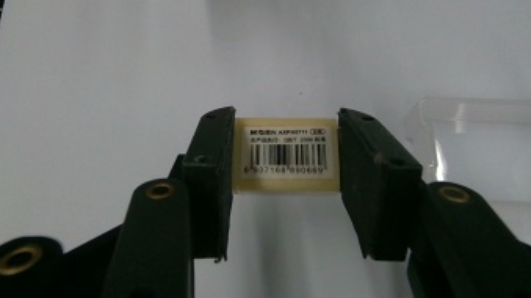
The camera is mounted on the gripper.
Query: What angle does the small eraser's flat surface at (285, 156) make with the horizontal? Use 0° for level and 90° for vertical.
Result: 8 deg
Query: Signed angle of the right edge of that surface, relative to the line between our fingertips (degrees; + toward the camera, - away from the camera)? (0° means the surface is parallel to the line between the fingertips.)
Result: 3
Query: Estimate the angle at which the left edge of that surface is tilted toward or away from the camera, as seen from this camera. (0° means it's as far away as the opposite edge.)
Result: toward the camera by 3 deg
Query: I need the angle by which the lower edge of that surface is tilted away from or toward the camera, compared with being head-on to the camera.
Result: toward the camera by 9 deg
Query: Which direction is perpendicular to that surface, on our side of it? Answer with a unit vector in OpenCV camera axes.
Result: x=0.00, y=-0.17, z=-0.98
